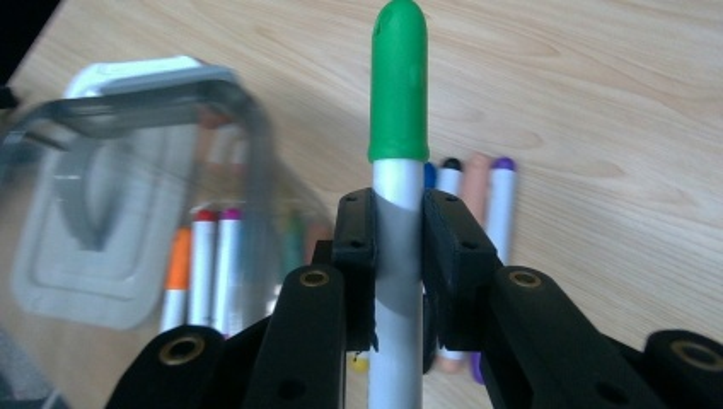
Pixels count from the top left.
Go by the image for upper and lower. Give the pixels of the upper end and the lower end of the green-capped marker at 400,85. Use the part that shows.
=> 404,0 and 397,161
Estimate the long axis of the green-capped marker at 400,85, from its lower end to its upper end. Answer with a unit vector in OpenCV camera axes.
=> x=0.04, y=-1.00, z=0.01
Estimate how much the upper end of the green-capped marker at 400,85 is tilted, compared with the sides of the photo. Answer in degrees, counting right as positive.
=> 2
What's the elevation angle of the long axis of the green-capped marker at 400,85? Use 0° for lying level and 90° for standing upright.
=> 13°
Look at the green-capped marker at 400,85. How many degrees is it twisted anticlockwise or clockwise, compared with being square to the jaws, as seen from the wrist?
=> clockwise by 2°
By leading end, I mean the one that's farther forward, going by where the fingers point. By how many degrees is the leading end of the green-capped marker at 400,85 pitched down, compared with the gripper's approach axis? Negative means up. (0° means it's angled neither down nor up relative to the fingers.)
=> -71
